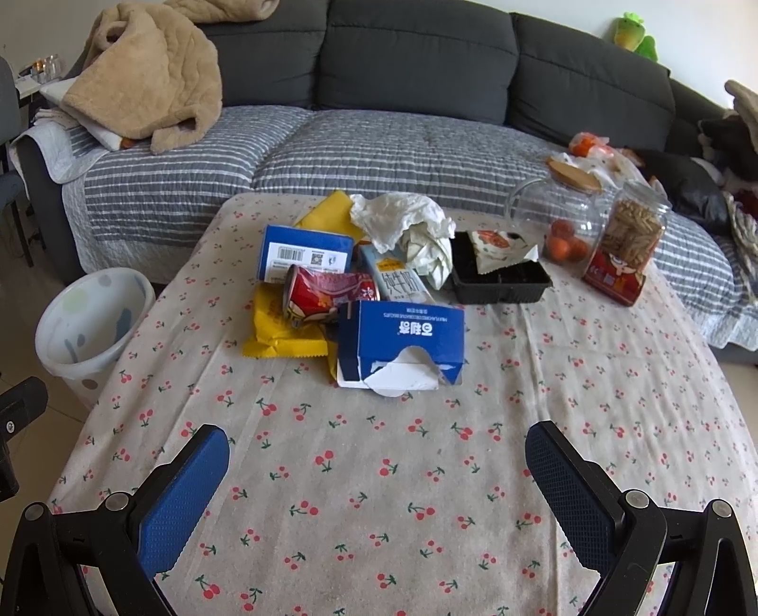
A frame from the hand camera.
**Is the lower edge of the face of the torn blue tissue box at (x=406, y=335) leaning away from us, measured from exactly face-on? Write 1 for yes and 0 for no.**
0

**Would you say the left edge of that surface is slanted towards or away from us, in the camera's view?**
Towards

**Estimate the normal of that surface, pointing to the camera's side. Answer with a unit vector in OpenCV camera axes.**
[0.18, -0.22, -0.96]

